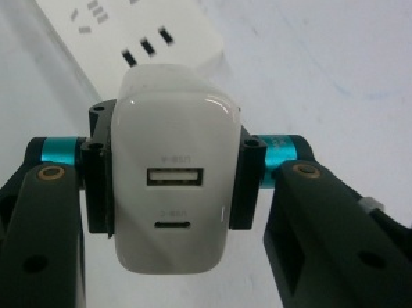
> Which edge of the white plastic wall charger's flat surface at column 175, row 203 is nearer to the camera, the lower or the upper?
Upper
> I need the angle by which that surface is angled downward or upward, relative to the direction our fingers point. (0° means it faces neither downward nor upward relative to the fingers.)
2° down
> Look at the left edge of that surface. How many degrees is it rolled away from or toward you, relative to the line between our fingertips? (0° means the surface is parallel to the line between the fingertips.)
1° away
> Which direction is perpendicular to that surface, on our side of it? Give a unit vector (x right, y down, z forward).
x=0.19, y=0.38, z=-0.91
